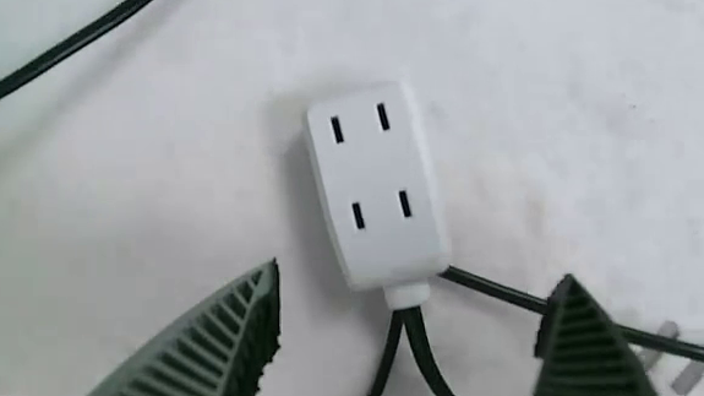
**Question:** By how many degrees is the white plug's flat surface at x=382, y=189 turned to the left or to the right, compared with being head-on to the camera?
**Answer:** 3° right

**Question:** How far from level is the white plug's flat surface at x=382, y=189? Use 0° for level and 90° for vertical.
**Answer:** 3°

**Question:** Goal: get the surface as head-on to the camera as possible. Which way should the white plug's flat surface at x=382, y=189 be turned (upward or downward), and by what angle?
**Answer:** Turn it 2° up

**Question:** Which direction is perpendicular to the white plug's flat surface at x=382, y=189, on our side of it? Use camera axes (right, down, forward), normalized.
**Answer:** [0.00, 0.04, -1.00]

